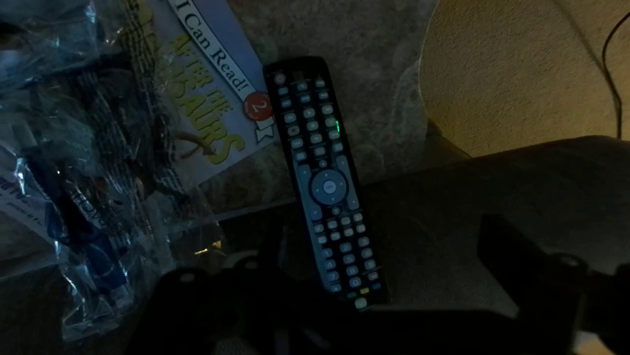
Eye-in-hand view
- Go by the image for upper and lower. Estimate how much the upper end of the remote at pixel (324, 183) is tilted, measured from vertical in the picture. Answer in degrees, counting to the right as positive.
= -15
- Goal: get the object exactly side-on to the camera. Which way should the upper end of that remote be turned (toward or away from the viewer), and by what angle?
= Turn it 3° toward the viewer
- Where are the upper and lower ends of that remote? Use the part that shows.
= (292, 58) and (358, 310)
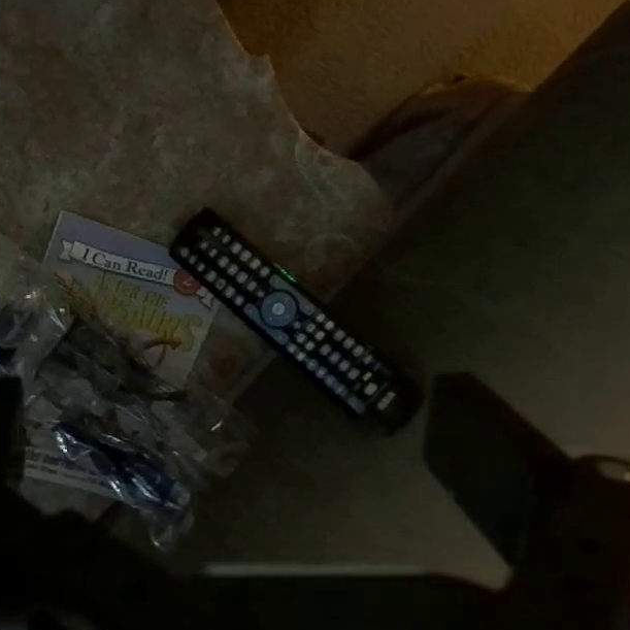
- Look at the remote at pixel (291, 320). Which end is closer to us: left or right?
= The right end
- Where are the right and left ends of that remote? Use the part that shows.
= (406, 422) and (184, 226)
